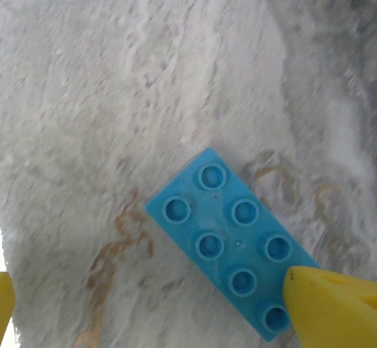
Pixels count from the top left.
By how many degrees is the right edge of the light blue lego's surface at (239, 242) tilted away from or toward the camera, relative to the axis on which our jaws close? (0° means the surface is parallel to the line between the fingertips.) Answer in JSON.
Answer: {"direction": "toward", "degrees": 2}
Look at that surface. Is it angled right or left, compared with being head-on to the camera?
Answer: right
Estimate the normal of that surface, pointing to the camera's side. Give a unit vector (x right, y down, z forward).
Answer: (0.10, -0.01, -0.99)
